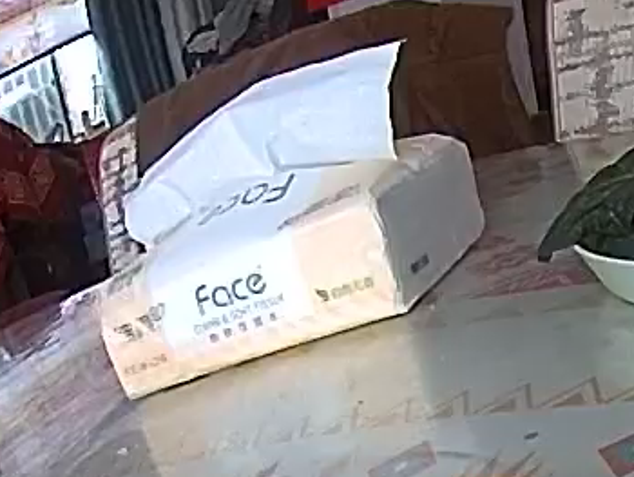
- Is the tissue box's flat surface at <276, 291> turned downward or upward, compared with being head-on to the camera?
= Downward.
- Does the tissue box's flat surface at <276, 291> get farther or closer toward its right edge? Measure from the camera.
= Closer.
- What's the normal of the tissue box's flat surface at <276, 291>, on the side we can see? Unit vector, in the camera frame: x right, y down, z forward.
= (-0.44, 0.29, -0.85)
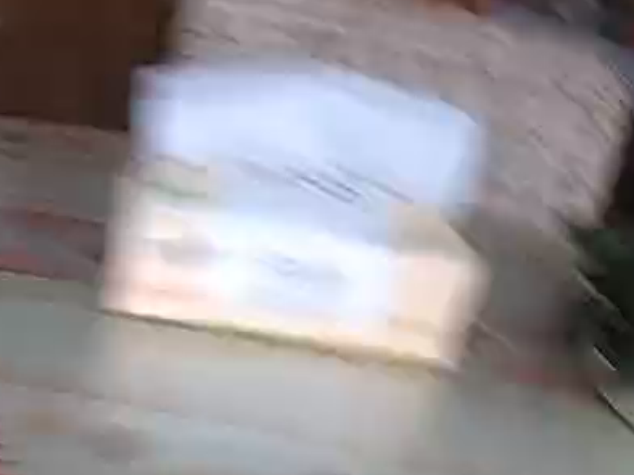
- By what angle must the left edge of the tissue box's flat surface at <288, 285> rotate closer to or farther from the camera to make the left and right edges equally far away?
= Turn it 7 deg farther from the camera.
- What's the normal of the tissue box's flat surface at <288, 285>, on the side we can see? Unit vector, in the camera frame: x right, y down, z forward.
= (0.13, 0.30, -0.94)
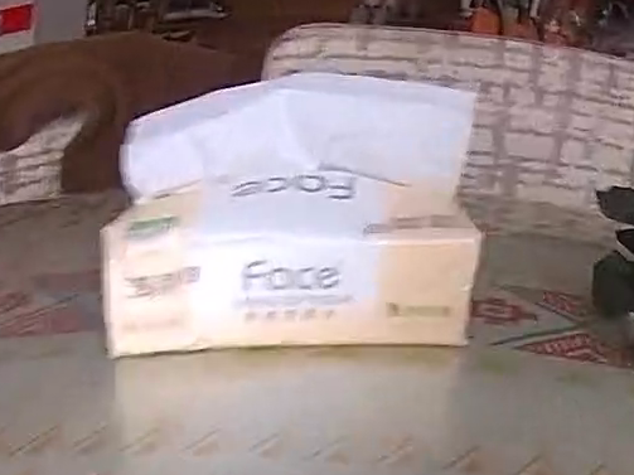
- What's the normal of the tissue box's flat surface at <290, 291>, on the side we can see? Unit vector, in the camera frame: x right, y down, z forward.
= (0.01, 0.26, -0.97)
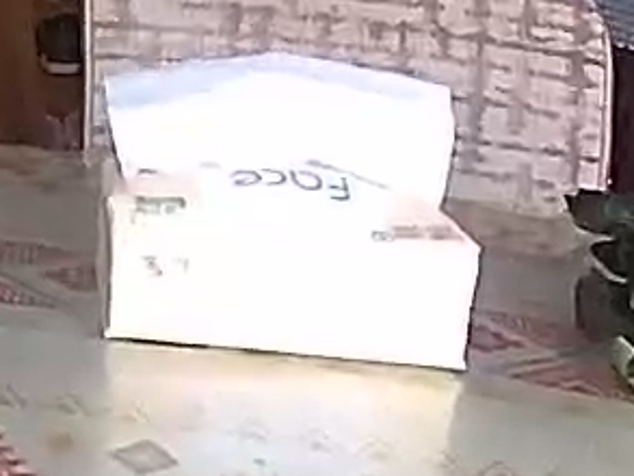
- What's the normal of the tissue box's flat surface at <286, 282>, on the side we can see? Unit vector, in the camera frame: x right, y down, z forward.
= (0.20, 0.25, -0.95)
